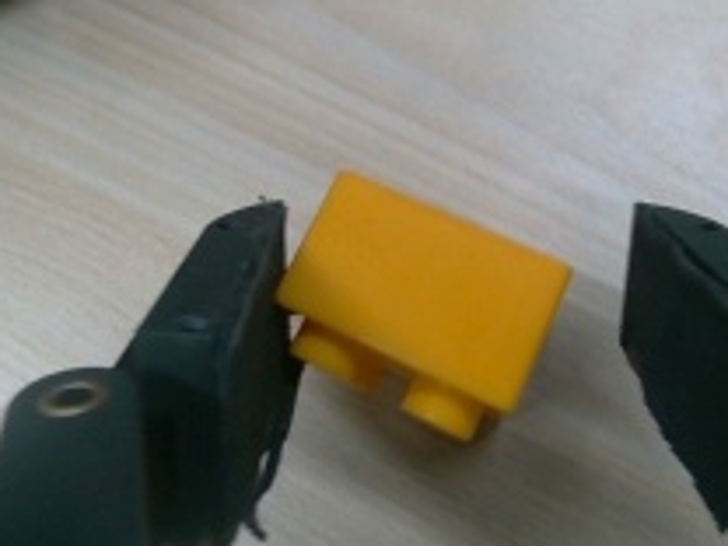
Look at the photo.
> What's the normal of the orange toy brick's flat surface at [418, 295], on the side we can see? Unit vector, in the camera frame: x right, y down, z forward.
[-0.10, -0.26, -0.96]
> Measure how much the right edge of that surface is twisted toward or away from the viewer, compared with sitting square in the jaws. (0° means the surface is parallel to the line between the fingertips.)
toward by 4 degrees
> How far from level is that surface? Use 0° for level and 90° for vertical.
2 degrees
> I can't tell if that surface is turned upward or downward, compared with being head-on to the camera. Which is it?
up
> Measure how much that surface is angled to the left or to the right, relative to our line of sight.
left by 2 degrees
